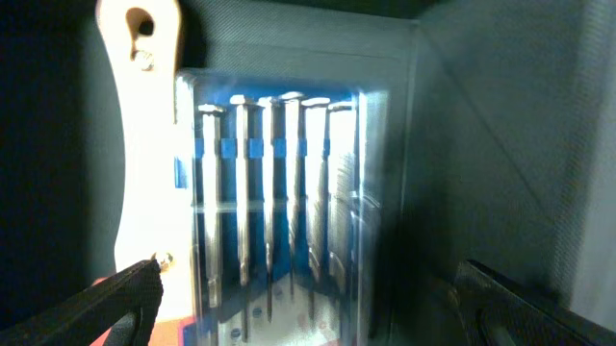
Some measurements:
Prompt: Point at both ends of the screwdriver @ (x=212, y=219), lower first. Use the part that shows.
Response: (x=216, y=345) and (x=210, y=104)

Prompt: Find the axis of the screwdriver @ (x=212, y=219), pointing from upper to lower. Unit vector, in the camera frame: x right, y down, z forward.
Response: (-0.02, 0.99, 0.14)

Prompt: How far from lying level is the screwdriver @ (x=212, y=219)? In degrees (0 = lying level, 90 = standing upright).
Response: 2 deg

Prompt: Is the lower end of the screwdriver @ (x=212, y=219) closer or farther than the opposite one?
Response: Farther

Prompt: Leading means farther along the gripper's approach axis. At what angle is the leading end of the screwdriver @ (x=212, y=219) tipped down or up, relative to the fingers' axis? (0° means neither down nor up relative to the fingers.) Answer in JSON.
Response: {"direction": "up", "degrees": 73}

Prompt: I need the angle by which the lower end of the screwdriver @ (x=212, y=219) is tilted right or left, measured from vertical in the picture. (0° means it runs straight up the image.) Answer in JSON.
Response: {"direction": "right", "degrees": 1}

